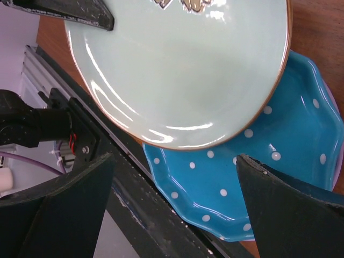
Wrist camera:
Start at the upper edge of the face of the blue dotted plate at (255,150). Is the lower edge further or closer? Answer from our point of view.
Further
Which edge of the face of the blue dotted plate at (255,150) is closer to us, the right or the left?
The right edge
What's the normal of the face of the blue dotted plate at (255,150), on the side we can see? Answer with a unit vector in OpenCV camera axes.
[-0.64, 0.07, -0.76]
